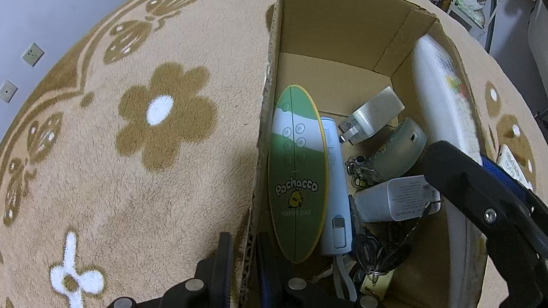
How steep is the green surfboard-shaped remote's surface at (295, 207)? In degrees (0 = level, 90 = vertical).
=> 21 degrees.
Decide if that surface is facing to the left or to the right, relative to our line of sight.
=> Left.
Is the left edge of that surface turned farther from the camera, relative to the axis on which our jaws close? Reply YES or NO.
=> YES
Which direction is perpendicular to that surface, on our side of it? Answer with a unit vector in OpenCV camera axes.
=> (-0.30, -0.20, -0.93)
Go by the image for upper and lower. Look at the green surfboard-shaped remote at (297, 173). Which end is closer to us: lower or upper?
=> Lower.
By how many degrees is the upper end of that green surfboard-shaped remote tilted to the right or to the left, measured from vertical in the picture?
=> Left by 1 degree.
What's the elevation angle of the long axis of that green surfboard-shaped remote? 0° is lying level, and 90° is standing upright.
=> 2 degrees.
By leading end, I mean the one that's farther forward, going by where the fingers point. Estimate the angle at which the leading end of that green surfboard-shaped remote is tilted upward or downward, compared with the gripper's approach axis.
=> Up by 63 degrees.
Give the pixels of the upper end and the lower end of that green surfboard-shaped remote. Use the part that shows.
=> (293, 85) and (296, 262)
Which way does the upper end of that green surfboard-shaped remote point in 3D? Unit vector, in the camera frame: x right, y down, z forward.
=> (0.00, -0.95, 0.31)
